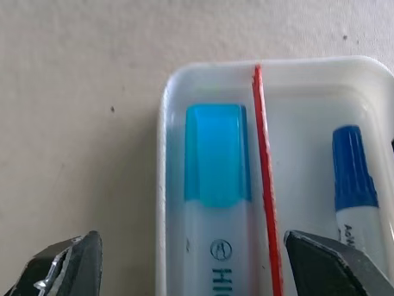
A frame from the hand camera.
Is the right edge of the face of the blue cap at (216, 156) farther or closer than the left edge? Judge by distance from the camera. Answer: Farther
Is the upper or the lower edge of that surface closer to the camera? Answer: Lower
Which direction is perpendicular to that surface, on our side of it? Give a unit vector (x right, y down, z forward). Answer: x=0.08, y=-0.42, z=-0.91
